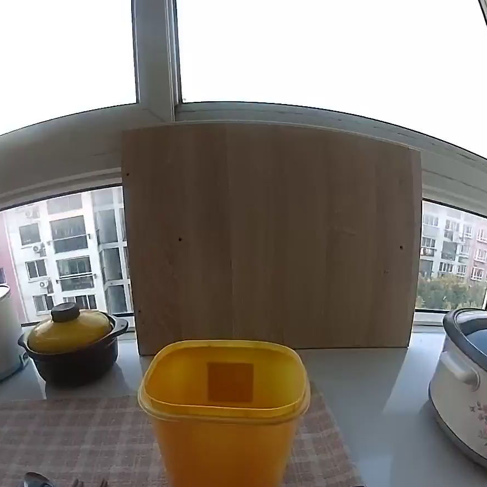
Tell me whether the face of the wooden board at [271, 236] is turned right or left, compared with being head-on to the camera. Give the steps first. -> Normal (right, down, forward): x=0.14, y=0.07, z=-0.99
Result: Right.
